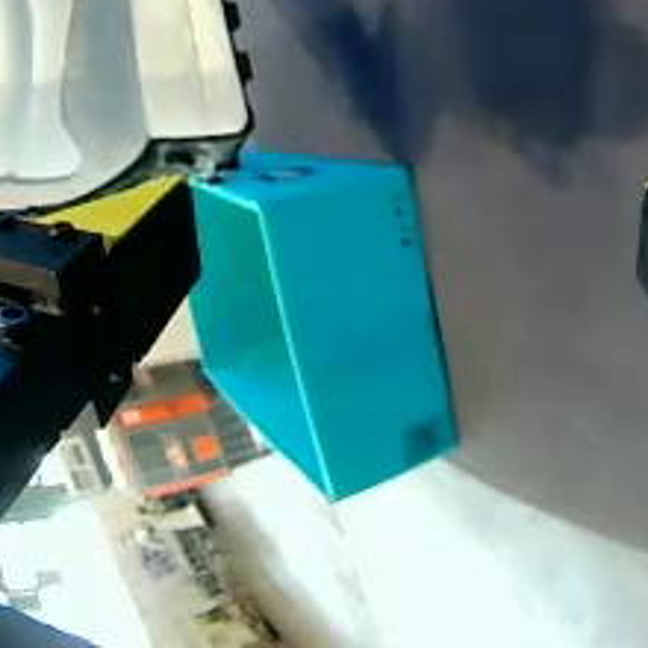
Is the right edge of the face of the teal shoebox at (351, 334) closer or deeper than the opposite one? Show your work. Normal (right, down, forward): x=0.47, y=0.25, z=-0.85
Result: Deeper
